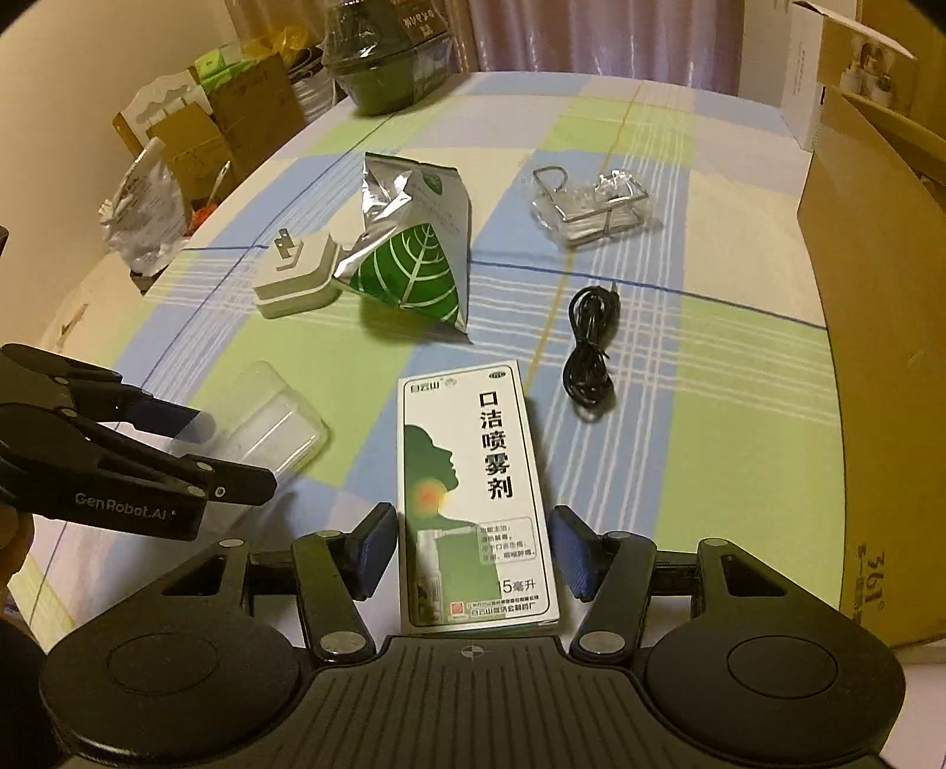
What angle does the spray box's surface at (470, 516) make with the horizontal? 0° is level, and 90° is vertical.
0 deg.
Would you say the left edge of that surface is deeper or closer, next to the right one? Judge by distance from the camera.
Deeper.
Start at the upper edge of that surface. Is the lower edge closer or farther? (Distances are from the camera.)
Closer.
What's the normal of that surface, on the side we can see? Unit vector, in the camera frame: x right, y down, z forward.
x=-0.16, y=-0.56, z=-0.81
